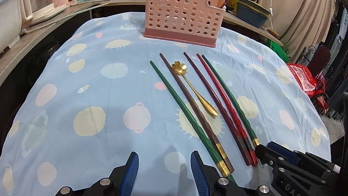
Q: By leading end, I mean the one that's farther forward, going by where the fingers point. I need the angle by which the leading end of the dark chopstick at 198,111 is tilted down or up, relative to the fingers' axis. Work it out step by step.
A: Ends: upper 159,53; lower 231,172
Axis, lower to upper (right, down, forward): [-0.40, -0.71, 0.57]
Fingers: [-0.08, -0.13, 0.99]
Result: up by 42°
